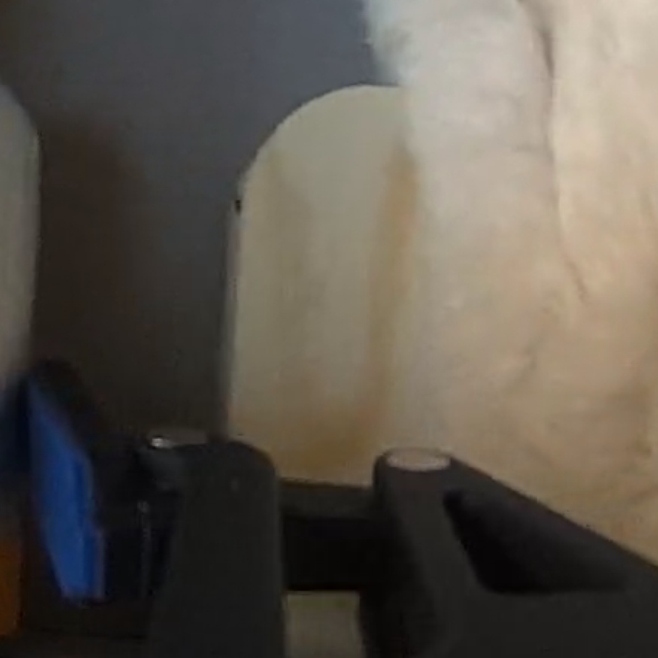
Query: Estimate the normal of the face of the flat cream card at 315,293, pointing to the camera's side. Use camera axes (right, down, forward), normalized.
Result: (-0.02, -0.04, -1.00)
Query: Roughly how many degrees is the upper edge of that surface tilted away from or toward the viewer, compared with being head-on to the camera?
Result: away by 4°
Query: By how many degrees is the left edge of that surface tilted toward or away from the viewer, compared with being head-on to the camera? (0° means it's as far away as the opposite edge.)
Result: away by 2°
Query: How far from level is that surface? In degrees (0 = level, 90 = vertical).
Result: 11°
